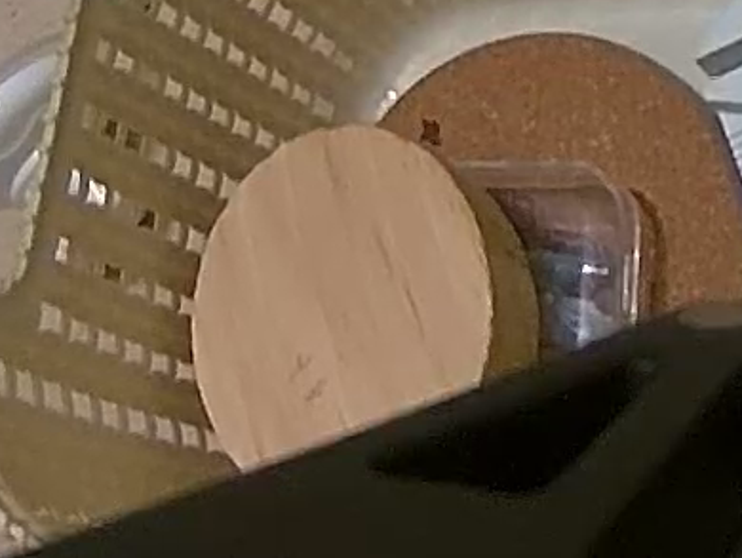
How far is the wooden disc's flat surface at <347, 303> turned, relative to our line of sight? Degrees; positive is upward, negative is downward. 14
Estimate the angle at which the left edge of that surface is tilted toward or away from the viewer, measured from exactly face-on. away from the viewer by 36 deg
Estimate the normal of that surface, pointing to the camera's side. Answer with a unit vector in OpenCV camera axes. x=-0.57, y=-0.21, z=-0.80
